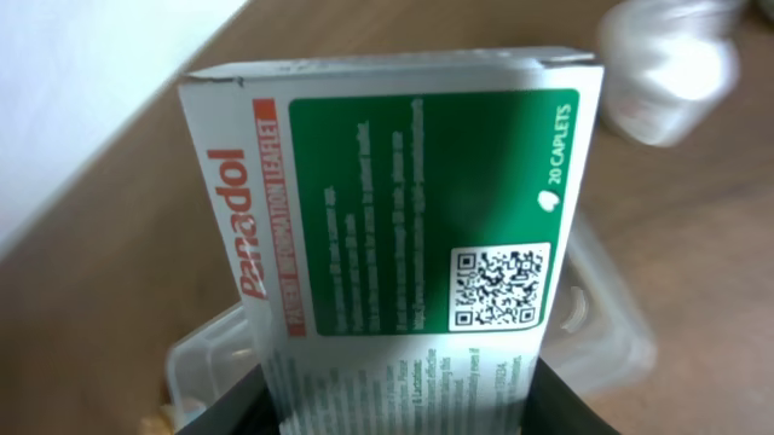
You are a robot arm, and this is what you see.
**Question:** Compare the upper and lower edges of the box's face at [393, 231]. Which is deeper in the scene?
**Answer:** Lower.

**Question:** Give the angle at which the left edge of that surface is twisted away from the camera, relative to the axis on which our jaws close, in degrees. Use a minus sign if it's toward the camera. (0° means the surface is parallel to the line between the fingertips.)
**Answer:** 2

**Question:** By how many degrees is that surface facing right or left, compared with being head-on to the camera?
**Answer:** Left by 1°.

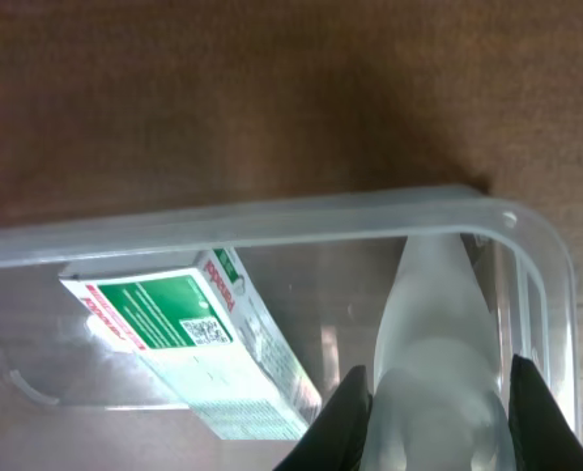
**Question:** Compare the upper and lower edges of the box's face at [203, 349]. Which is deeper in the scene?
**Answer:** Lower.

